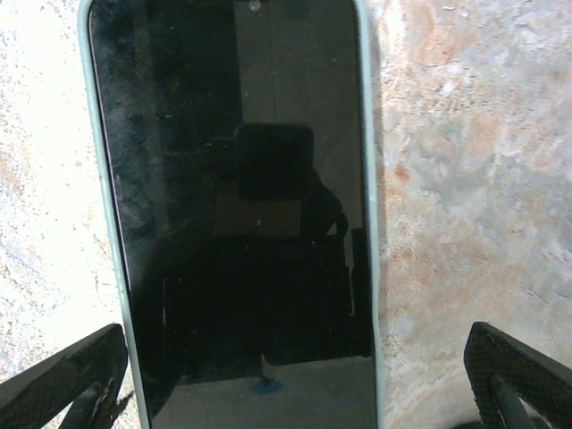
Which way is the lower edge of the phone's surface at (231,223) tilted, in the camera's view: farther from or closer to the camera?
farther
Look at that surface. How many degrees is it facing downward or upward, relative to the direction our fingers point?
18 degrees up
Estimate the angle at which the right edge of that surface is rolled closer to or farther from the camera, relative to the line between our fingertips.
8 degrees farther
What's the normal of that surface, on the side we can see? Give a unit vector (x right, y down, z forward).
(0.11, 0.13, -0.98)
